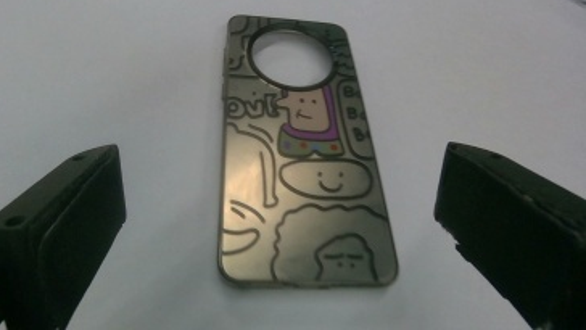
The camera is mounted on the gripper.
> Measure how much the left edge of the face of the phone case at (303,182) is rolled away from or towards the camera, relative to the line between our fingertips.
6° towards.
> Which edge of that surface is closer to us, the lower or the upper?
Lower.
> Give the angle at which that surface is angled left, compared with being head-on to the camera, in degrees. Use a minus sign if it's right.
-16
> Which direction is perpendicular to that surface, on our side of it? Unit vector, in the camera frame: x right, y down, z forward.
(0.22, -0.44, -0.87)
